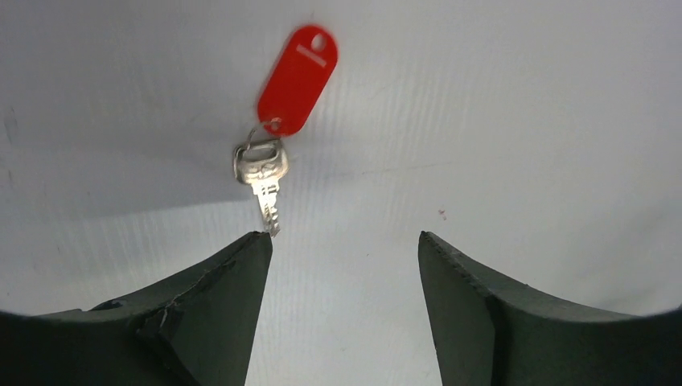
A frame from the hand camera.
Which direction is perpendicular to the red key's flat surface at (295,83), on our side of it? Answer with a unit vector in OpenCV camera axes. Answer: [0.39, 0.42, -0.82]
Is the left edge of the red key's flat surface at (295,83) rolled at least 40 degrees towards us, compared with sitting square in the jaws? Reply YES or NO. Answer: NO
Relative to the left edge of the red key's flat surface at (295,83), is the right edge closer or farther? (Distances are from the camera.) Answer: Farther.
